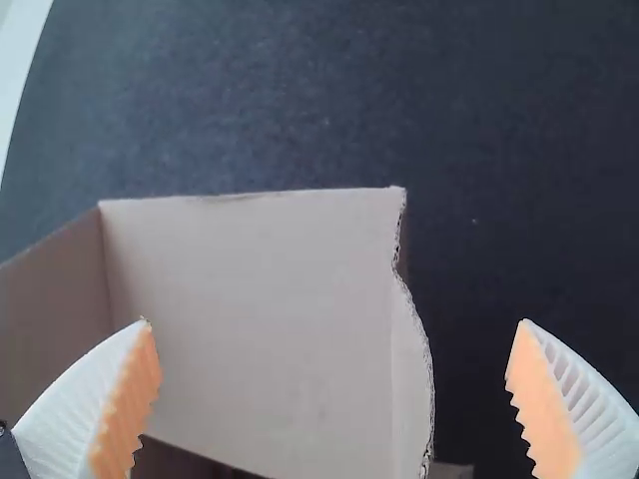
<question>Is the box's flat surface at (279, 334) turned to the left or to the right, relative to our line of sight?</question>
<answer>Left</answer>
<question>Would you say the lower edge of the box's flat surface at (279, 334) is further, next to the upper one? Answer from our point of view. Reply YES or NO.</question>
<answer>YES</answer>
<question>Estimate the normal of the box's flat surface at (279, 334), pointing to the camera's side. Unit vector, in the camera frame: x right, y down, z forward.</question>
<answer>[-0.49, 0.12, -0.87]</answer>
